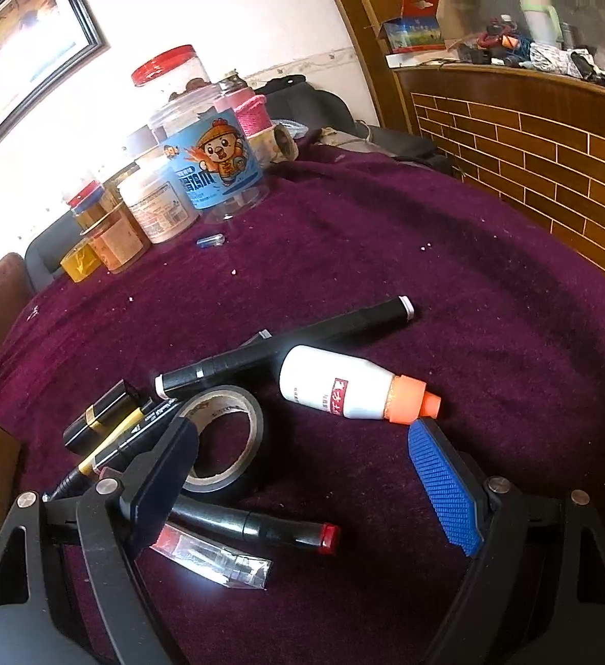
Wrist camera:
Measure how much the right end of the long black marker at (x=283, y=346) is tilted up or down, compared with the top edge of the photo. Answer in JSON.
{"direction": "up", "degrees": 19}

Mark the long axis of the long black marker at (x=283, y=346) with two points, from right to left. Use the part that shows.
(x=412, y=302) and (x=155, y=389)

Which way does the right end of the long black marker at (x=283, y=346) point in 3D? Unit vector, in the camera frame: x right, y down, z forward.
x=0.95, y=-0.32, z=0.07

